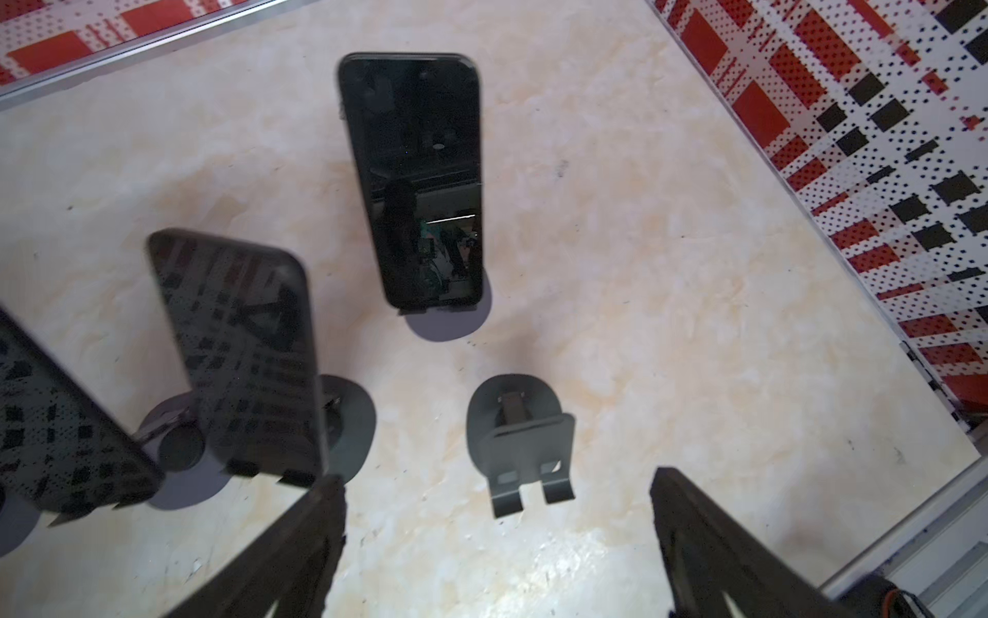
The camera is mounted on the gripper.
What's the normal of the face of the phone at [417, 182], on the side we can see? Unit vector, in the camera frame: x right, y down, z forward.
[0.11, 0.63, -0.77]
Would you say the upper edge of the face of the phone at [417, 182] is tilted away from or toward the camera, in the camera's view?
Toward
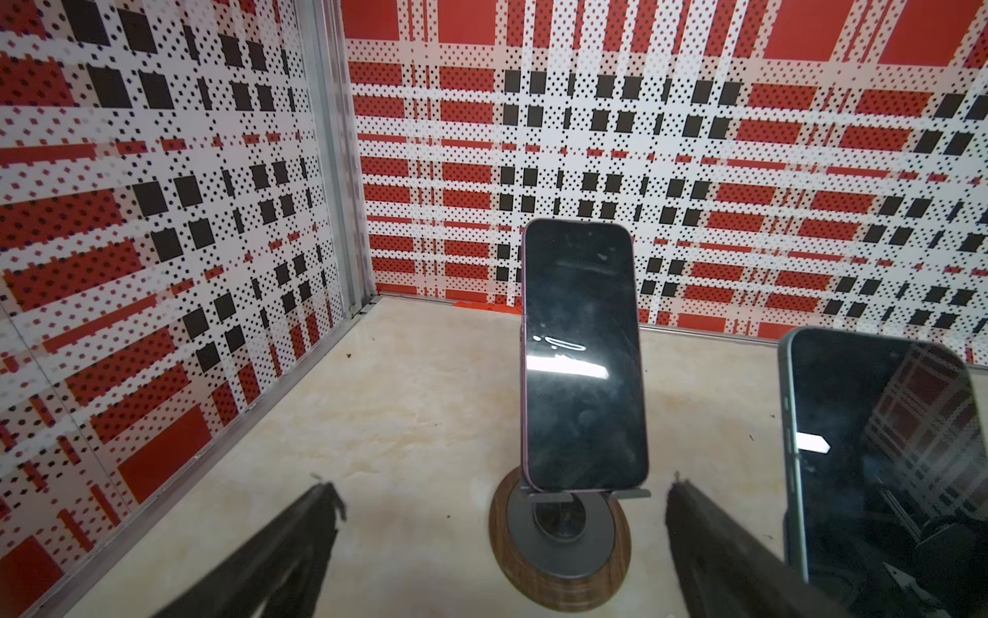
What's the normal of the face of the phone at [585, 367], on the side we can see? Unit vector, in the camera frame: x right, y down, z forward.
[0.11, -0.20, -0.97]
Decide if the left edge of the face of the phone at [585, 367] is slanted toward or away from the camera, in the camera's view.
Toward
